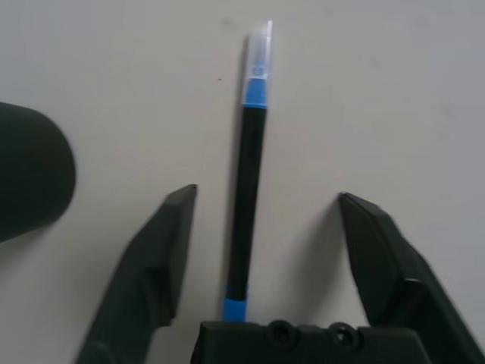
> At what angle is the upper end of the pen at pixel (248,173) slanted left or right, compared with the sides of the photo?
6 degrees right.
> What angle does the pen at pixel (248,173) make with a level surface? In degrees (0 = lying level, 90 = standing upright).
0 degrees.
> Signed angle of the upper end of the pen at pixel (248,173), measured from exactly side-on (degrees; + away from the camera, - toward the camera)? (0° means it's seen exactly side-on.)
-7
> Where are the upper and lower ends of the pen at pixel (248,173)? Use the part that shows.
(263,20) and (233,322)
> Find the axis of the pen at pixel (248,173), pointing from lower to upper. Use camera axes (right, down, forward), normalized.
x=0.09, y=-0.99, z=-0.13
